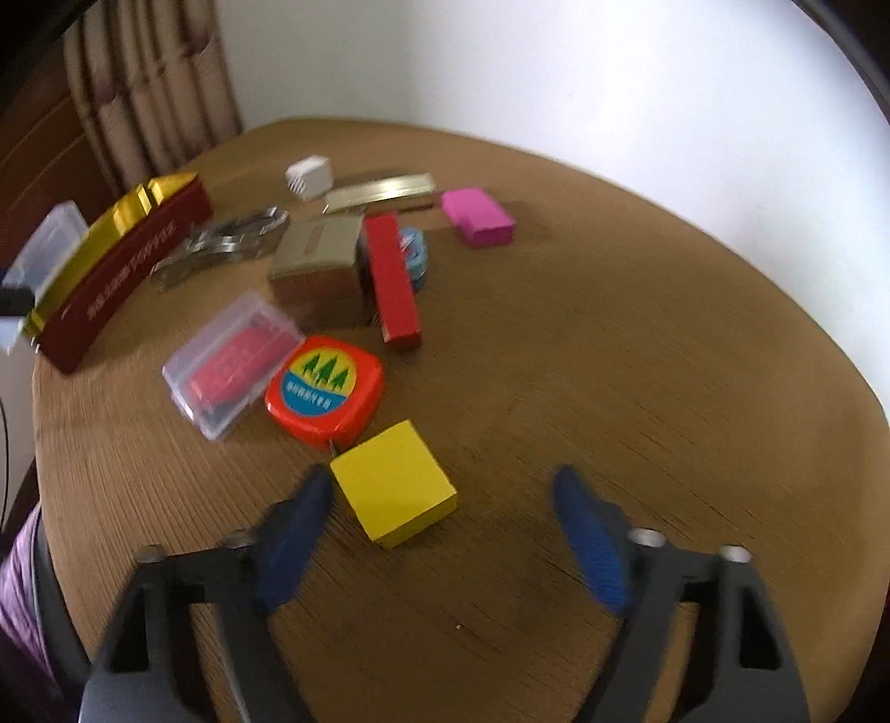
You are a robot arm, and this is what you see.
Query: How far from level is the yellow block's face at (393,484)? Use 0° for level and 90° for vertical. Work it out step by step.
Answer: Normal (right, down, forward): x=-0.02, y=-0.60, z=-0.80
Up: x=-0.01, y=-0.59, z=-0.81
Result: 1°
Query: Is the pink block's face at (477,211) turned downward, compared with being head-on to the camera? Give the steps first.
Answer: Normal (right, down, forward): x=-0.03, y=-0.59, z=-0.80
Result: no
